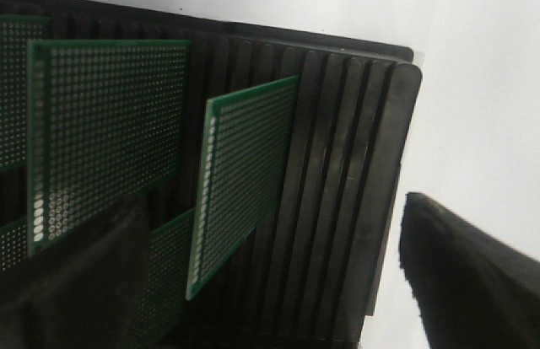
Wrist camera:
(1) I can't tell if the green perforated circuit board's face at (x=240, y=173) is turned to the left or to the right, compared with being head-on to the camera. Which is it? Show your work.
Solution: Normal (right, down, forward): (0.93, 0.25, -0.27)
Result: right
